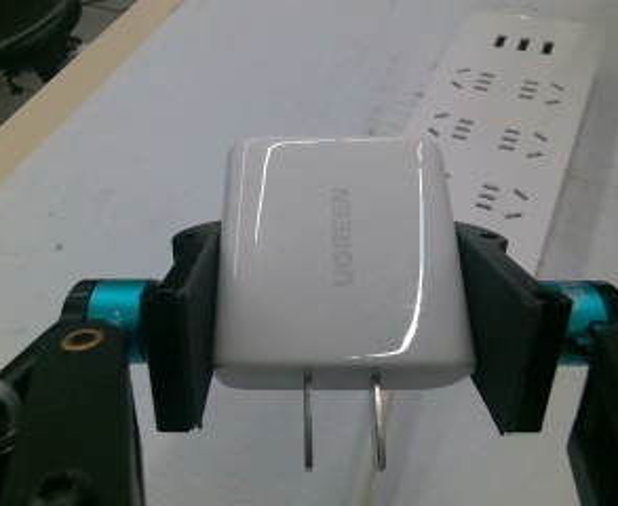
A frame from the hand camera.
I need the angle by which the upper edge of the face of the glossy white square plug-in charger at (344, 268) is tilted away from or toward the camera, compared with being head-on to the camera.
23° away
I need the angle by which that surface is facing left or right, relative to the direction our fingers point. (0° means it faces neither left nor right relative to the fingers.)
4° left
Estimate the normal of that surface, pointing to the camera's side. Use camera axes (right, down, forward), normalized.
x=-0.02, y=-0.42, z=-0.91
